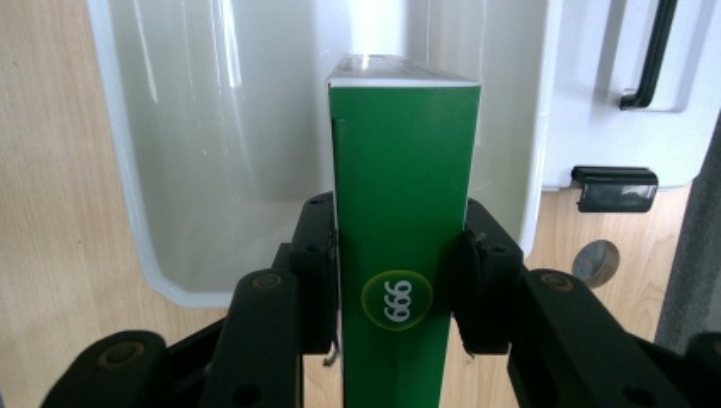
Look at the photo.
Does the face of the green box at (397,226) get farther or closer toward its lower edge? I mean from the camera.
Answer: farther
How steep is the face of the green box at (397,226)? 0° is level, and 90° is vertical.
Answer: 6°
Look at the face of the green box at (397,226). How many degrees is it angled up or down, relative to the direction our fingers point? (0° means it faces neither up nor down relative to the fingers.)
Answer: down by 1°
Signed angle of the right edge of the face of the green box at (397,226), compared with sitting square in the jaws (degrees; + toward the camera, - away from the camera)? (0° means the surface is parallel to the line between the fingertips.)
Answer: -3
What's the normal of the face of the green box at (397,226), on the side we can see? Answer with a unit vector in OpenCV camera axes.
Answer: [0.07, 0.33, -0.94]
